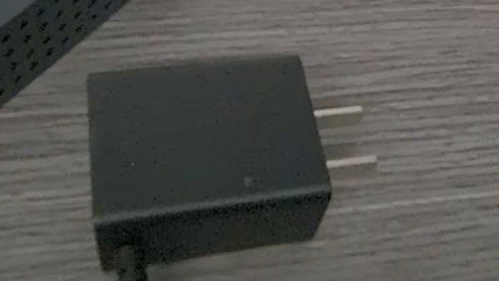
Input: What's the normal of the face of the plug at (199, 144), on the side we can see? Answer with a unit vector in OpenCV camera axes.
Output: x=0.07, y=-0.45, z=-0.89
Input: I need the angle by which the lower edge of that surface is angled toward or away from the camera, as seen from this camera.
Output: toward by 26 degrees
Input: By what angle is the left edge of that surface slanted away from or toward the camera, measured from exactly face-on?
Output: toward by 1 degree
